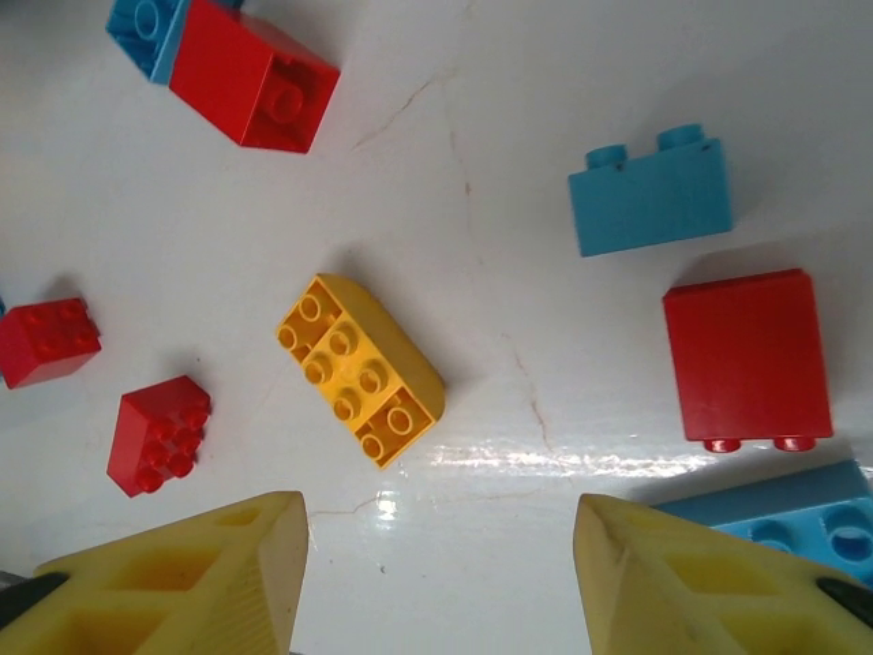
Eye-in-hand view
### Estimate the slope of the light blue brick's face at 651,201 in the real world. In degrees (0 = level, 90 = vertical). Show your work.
Normal (right, down, forward): x=-0.47, y=0.21, z=-0.86
Up: x=-0.47, y=0.20, z=-0.86
Result: 1 deg

